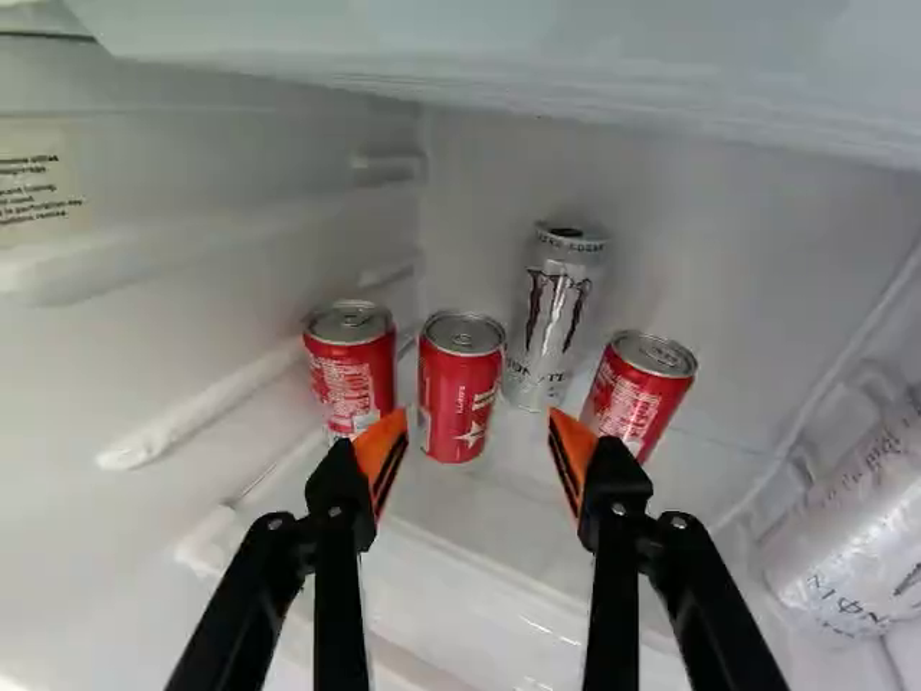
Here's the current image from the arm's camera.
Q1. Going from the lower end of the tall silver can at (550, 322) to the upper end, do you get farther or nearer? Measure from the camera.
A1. nearer

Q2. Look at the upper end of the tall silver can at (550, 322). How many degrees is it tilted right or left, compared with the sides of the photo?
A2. right by 15°

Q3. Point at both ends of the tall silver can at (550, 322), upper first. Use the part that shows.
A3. (575, 227) and (527, 409)

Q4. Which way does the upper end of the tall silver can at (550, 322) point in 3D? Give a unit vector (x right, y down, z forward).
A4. [0.09, -0.85, -0.52]

